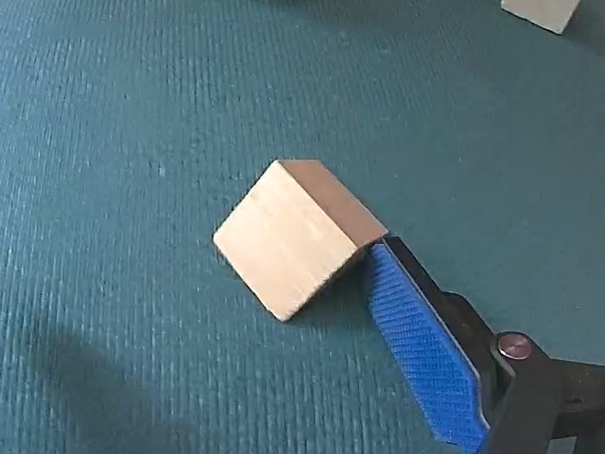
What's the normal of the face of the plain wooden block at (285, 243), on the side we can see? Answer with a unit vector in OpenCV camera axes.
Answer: (-0.43, 0.17, -0.89)
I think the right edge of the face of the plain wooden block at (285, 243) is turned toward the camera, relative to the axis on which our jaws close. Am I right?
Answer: Yes
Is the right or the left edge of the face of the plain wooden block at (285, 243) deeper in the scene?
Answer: The left edge
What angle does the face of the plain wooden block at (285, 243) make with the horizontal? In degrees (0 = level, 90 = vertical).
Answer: 46 deg
